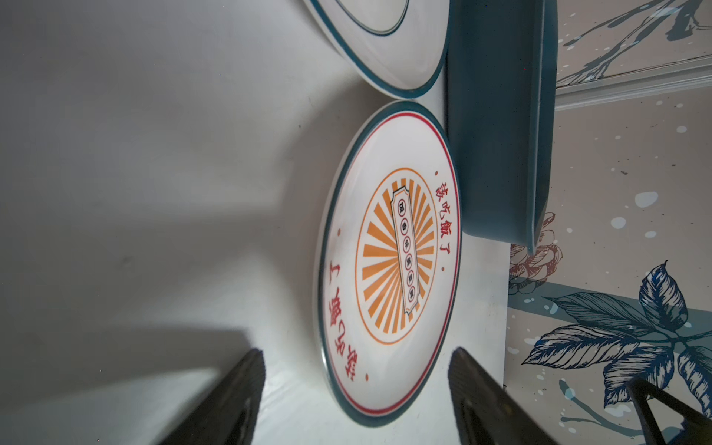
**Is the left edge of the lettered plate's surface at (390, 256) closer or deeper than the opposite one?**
closer

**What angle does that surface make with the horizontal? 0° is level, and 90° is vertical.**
1°

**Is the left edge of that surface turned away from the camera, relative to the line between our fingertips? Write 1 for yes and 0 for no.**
0

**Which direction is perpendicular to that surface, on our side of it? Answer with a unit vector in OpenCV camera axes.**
[0.77, 0.07, -0.63]

